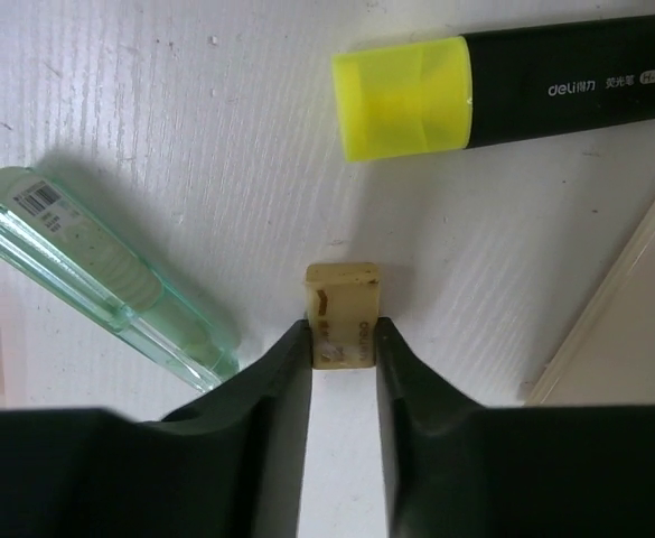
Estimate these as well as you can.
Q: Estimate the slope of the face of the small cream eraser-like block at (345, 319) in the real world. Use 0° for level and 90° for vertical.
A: 2 deg
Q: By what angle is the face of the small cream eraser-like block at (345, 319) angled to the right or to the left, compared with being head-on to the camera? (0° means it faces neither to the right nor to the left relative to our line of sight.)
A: 5 deg right
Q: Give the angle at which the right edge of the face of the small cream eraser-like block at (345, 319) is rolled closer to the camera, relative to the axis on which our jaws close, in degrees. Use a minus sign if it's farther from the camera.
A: -5
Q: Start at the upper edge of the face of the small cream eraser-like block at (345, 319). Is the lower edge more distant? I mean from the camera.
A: Yes
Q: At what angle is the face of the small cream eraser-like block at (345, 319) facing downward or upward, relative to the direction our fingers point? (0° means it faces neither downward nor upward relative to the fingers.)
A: 21 deg up
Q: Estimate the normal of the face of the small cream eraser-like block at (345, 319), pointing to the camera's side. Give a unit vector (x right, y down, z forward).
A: [0.03, 0.48, -0.88]
